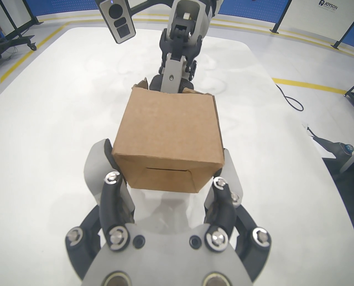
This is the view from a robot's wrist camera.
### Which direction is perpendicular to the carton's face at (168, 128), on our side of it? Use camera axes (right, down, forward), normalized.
(0.09, -0.57, -0.82)

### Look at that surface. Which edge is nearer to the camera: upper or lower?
Lower

